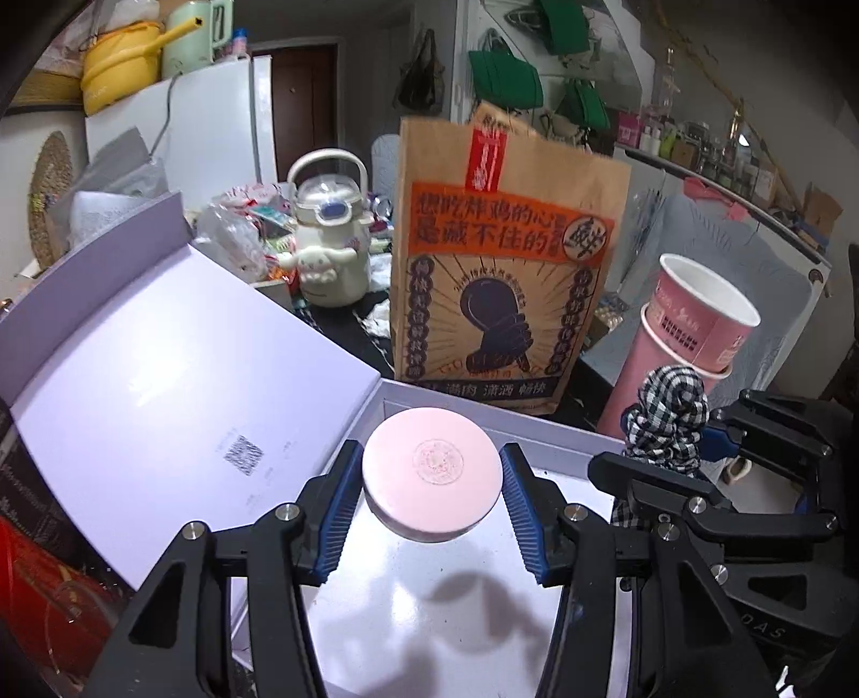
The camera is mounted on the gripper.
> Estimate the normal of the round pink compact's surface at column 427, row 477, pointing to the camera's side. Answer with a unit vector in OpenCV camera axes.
x=0.13, y=-0.70, z=-0.70
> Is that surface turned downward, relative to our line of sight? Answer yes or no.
No.
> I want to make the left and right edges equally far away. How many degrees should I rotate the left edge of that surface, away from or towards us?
Turn it 8 degrees away from us.
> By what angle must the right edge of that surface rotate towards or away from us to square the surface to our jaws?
Turn it 7 degrees towards us.
